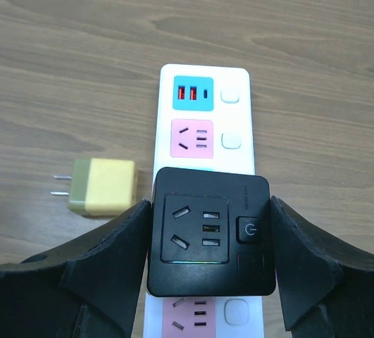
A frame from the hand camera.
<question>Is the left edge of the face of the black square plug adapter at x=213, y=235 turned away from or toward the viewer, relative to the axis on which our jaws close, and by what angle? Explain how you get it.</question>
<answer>Normal (right, down, forward): x=0.15, y=-0.32, z=-0.94
Line between the fingertips: x=0.99, y=-0.01, z=-0.13
Result: Toward the viewer by 16 degrees</answer>
